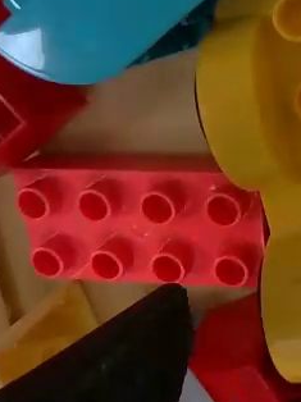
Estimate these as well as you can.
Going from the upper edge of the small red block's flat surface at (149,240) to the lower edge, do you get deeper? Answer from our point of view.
Yep.
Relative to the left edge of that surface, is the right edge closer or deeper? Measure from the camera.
Closer.
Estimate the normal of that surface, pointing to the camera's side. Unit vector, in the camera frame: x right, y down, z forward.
[-0.49, 0.36, -0.79]
